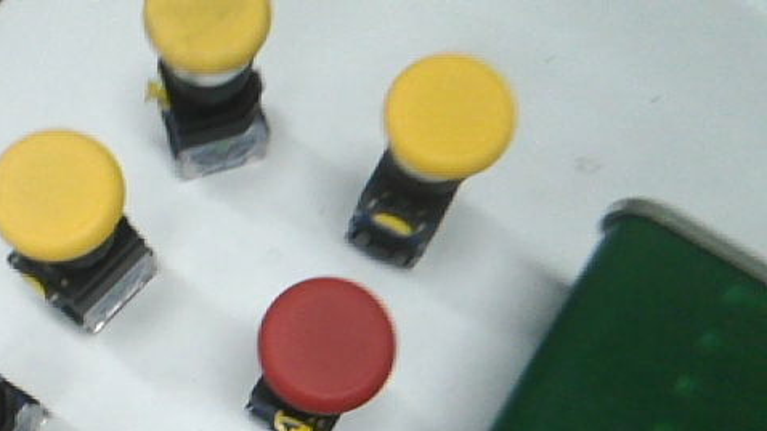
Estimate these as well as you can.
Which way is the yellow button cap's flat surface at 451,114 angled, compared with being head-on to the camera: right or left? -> Right
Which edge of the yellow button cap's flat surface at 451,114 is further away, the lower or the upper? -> The upper edge
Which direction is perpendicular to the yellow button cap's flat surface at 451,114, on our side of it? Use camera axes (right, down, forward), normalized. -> [0.14, -0.36, -0.92]
